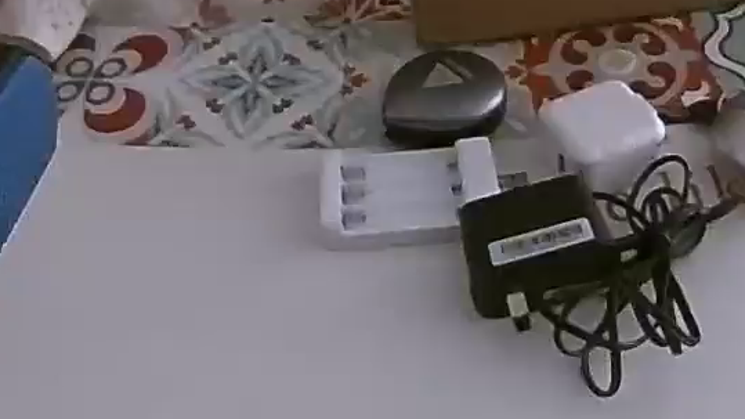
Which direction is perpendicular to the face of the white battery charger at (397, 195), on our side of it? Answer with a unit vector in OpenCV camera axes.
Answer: (-0.07, -0.67, -0.74)
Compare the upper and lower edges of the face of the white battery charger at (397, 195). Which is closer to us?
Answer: lower
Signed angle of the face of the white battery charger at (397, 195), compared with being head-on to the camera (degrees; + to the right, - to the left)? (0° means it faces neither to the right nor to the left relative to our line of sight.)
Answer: -4
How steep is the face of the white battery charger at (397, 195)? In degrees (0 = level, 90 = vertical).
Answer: 2°
